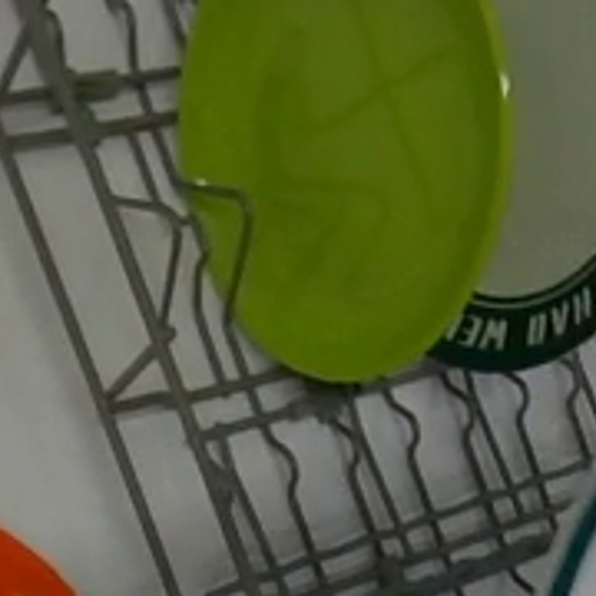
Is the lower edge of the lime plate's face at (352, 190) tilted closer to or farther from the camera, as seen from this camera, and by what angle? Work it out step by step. Normal (right, down, forward): x=-0.70, y=0.07, z=-0.71
Result: Farther by 1 degree
